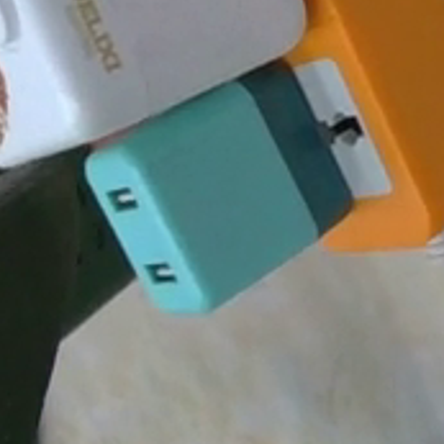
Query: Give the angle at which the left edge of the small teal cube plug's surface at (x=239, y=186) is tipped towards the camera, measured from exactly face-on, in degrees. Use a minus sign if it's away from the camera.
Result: 30
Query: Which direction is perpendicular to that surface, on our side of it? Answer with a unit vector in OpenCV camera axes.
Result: x=0.48, y=-0.04, z=-0.88
